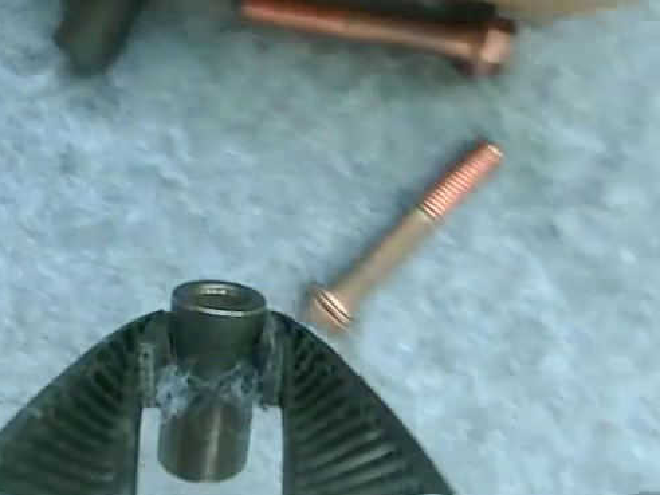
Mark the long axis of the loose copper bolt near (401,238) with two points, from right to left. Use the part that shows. (496,143) and (311,327)
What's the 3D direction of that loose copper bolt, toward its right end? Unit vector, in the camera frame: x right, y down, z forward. x=0.70, y=-0.71, z=-0.04
